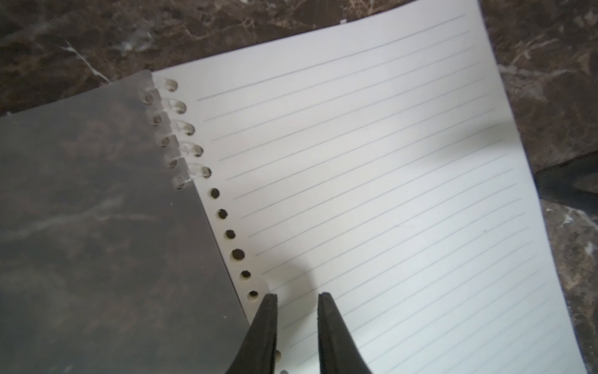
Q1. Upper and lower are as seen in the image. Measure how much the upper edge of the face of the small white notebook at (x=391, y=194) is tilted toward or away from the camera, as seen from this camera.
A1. 1 deg away

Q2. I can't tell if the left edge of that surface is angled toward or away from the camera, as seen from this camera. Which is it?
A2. toward

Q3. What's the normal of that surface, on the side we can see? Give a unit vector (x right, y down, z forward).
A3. [0.17, -0.05, -0.98]

